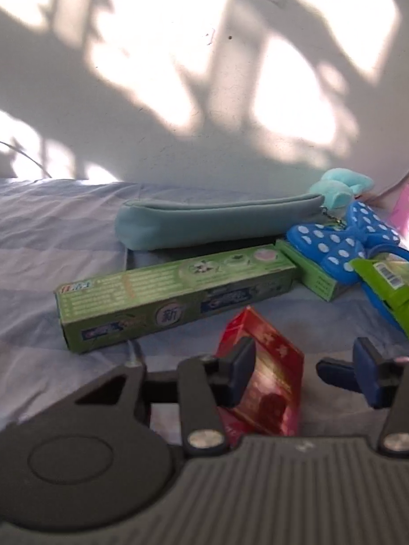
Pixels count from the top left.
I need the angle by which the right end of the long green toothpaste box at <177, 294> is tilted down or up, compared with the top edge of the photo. 16° up
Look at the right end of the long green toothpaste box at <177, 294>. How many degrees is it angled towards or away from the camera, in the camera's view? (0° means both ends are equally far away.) 22° away
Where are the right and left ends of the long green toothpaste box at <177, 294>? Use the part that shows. <295, 261> and <61, 327>
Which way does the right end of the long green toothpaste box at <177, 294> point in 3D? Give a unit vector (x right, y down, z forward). [0.88, -0.22, 0.42]
